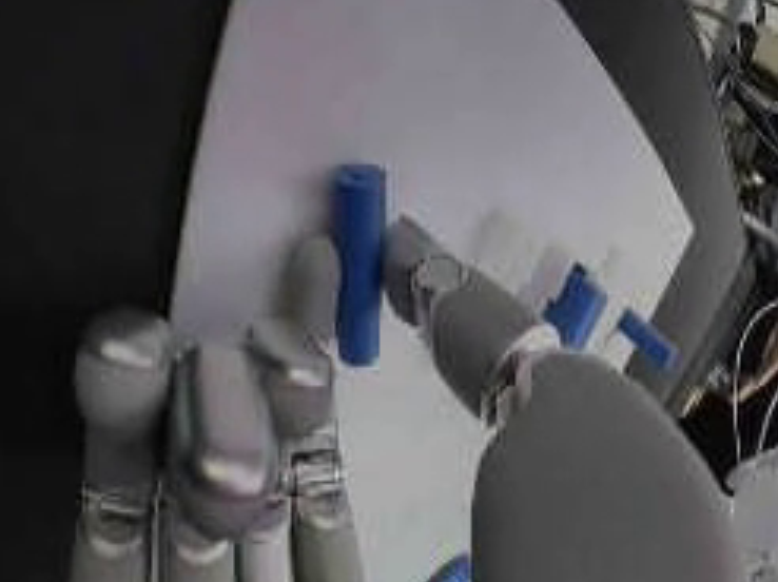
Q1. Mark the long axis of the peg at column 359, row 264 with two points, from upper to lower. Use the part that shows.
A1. column 360, row 162 and column 359, row 365

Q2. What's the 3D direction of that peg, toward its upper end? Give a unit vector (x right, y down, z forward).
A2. x=0.05, y=-0.86, z=-0.51

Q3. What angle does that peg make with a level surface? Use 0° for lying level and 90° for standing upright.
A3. 1°

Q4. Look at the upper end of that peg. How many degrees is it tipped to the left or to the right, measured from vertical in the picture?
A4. 0°

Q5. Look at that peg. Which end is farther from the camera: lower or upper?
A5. Lower

